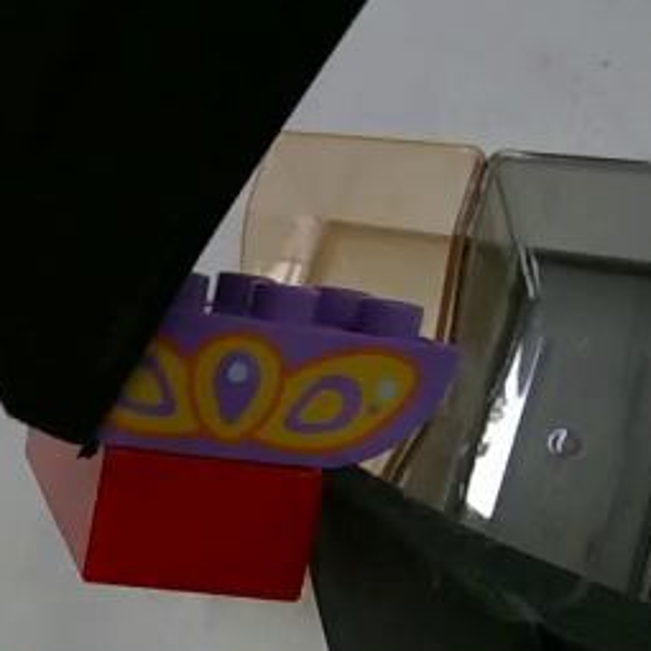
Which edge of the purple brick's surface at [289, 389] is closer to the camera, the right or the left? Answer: left
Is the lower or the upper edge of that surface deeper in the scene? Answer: lower
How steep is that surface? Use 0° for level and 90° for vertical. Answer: 63°
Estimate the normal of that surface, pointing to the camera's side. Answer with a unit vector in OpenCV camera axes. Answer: x=0.35, y=0.47, z=-0.81
